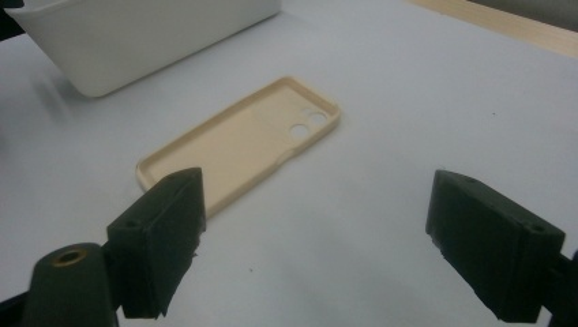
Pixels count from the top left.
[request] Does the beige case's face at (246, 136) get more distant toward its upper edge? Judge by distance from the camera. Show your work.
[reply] Normal (right, down, forward): x=-0.08, y=-0.60, z=-0.79
Result: Yes
